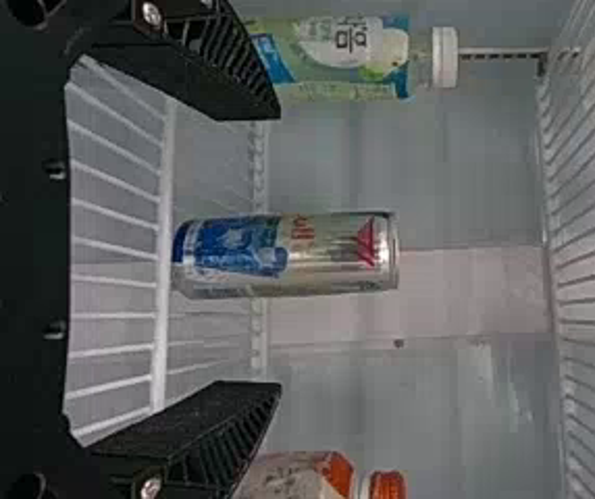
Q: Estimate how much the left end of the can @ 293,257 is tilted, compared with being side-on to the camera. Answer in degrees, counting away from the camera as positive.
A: 14
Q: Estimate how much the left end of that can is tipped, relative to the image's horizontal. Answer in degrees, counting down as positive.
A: 3
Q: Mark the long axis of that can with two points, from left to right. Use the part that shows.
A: 172,263 and 398,252
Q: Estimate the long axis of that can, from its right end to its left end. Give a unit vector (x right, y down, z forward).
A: x=-0.97, y=0.05, z=0.23
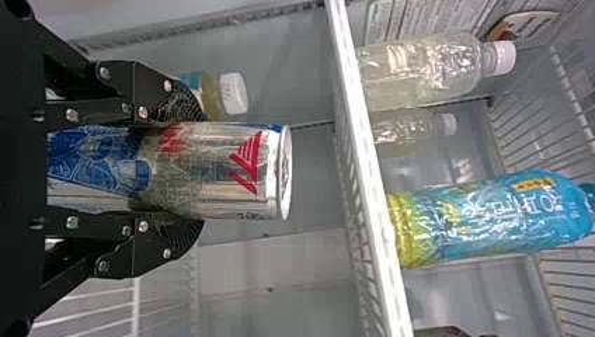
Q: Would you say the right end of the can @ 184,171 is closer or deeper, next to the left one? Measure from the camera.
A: closer
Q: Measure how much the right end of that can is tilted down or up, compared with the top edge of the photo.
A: 2° down
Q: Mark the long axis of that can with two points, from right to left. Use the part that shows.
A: 291,174 and 47,167
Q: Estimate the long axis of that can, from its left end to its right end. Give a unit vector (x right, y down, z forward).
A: x=1.00, y=0.03, z=-0.08
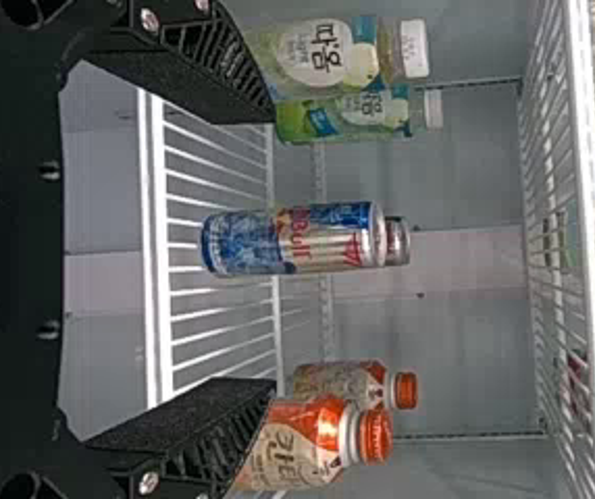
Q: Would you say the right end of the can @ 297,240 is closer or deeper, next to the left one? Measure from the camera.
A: closer
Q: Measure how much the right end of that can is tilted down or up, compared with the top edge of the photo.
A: 5° up
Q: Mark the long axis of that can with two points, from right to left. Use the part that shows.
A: 384,232 and 200,249
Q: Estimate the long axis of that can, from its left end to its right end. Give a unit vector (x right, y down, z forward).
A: x=0.94, y=-0.09, z=-0.32
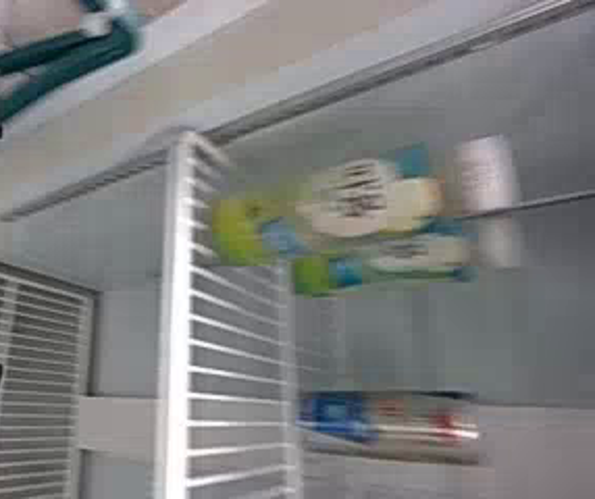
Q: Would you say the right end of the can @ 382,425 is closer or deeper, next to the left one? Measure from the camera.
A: closer
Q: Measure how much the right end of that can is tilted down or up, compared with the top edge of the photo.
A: 5° down
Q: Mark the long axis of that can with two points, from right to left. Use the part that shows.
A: 479,434 and 298,418
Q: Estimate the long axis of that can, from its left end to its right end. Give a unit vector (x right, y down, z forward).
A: x=0.93, y=-0.13, z=-0.33
